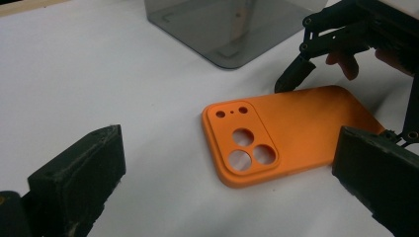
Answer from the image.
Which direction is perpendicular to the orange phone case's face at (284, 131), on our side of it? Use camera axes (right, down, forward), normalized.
[0.10, -0.61, -0.79]
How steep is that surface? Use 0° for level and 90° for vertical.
2°
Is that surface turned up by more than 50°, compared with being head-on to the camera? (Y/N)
N
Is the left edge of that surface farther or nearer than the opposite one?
nearer
